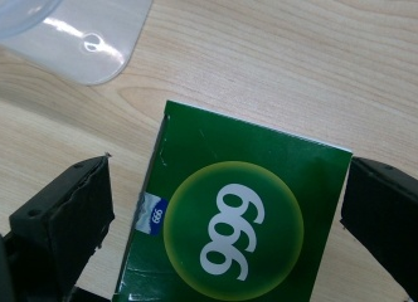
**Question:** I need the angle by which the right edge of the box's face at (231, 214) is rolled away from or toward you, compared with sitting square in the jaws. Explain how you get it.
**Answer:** Normal (right, down, forward): [0.02, 0.03, -1.00]
Line between the fingertips: [1.00, 0.01, 0.03]
Result: 0°

